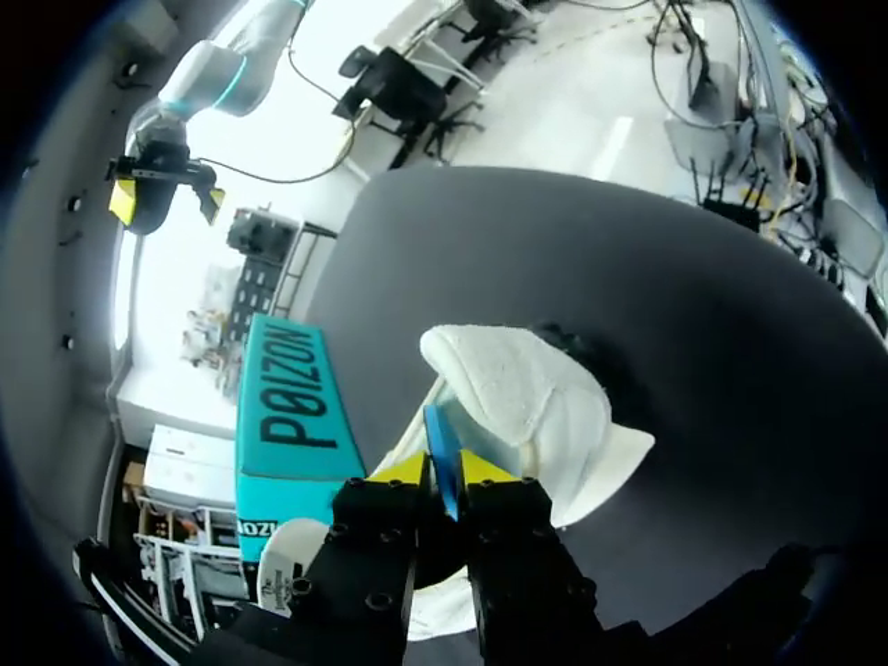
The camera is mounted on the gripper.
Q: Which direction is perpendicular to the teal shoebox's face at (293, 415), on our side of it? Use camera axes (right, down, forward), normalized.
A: (0.47, -0.84, -0.26)
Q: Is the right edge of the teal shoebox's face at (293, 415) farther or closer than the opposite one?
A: Farther
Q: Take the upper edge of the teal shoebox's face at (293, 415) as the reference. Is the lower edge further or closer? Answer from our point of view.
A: Closer
